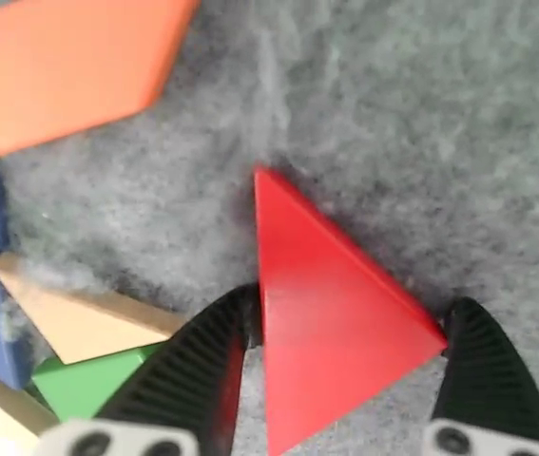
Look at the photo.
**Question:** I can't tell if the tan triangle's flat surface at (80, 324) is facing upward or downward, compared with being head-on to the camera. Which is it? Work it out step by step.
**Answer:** Normal (right, down, forward): x=-0.08, y=0.46, z=-0.89
Result: downward

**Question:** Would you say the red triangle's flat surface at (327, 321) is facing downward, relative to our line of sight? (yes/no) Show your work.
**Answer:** Normal (right, down, forward): x=-0.20, y=0.40, z=-0.89
Result: yes

